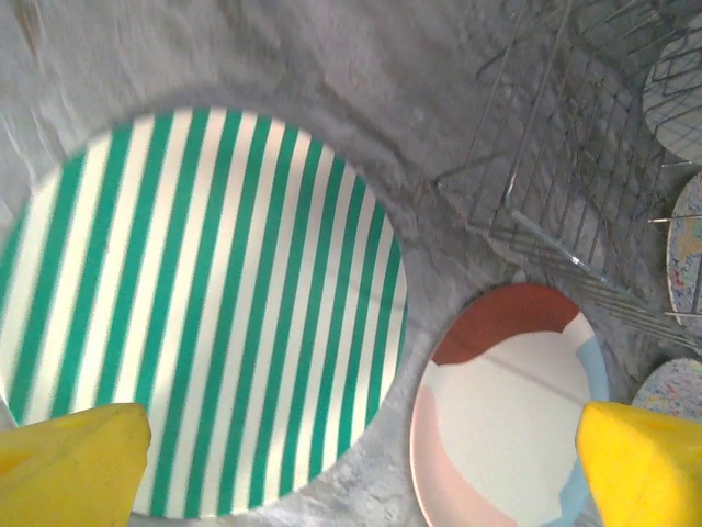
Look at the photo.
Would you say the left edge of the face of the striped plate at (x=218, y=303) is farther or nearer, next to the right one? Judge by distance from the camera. Nearer.
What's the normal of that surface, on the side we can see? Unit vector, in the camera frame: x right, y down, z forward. x=0.46, y=-0.03, z=-0.89
